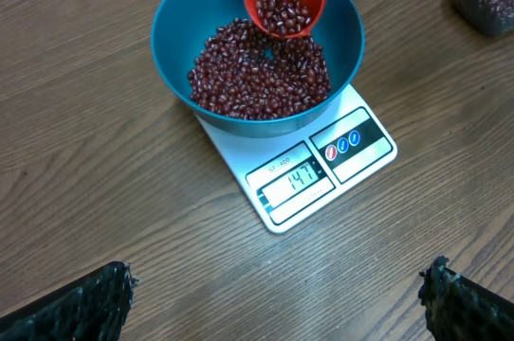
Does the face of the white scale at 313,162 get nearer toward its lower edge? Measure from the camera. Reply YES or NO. YES
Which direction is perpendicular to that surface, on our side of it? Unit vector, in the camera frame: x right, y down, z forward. [0.01, -0.25, -0.97]
